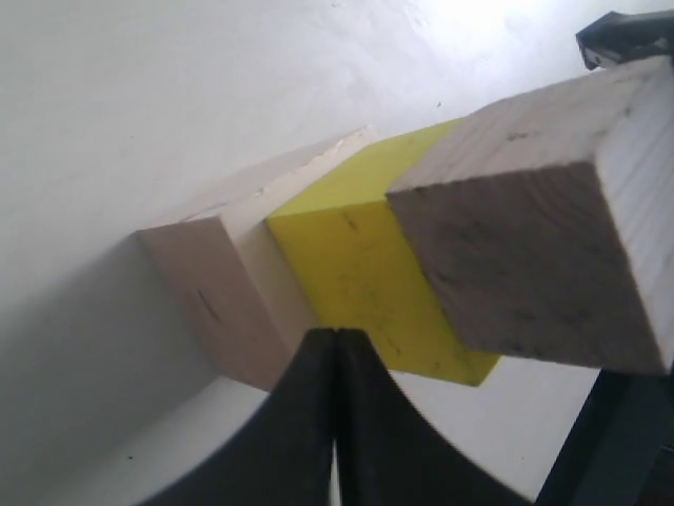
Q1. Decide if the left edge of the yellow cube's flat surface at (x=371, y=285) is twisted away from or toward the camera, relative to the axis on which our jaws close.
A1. Away.

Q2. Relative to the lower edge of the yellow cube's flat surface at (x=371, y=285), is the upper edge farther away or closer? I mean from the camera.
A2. Closer.

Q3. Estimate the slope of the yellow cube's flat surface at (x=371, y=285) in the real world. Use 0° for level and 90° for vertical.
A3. 89 degrees.

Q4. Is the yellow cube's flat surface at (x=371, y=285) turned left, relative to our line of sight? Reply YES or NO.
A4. YES

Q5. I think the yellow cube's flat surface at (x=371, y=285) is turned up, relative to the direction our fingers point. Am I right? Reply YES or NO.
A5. NO

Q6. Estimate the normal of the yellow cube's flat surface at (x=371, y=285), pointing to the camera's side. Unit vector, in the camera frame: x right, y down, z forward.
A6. (-0.64, 0.53, -0.56)

